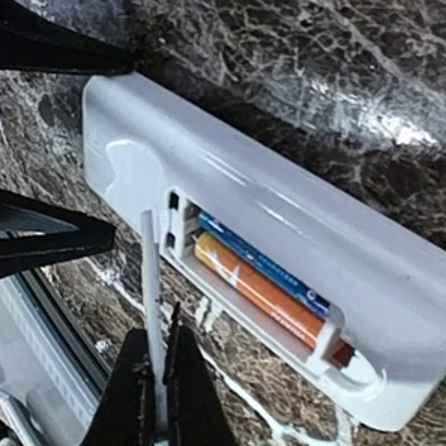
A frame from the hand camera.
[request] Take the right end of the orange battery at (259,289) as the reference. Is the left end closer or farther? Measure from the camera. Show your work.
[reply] Ends: left (196,241); right (322,337)
Axis, right to left (right, down, forward): [-0.65, -0.47, 0.59]
Result: farther
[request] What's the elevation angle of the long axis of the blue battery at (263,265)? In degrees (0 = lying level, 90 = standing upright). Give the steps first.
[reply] Ends: right (329,313); left (198,216)
Axis, left to right (right, down, forward): [0.67, 0.50, -0.55]
Up: [-0.71, 0.37, -0.60]
Result: 2°
